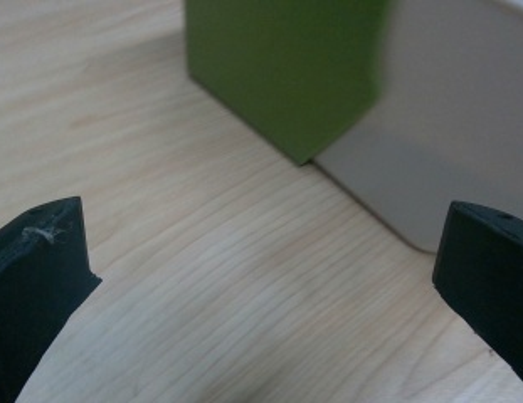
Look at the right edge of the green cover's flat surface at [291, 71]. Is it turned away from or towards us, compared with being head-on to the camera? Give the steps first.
Normal (right, down, forward): [-0.75, 0.45, -0.48]
Result: towards

